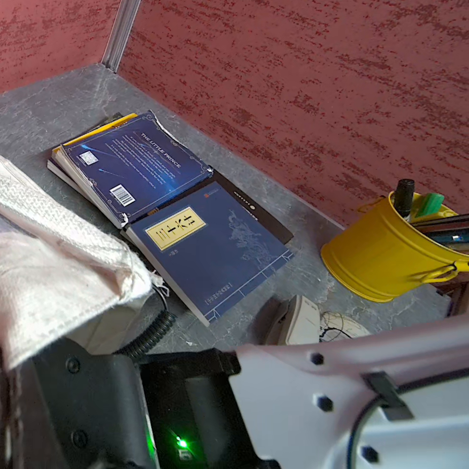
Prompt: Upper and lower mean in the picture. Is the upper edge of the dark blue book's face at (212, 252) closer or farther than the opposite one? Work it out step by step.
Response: Normal (right, down, forward): (0.56, -0.54, -0.63)
Result: farther

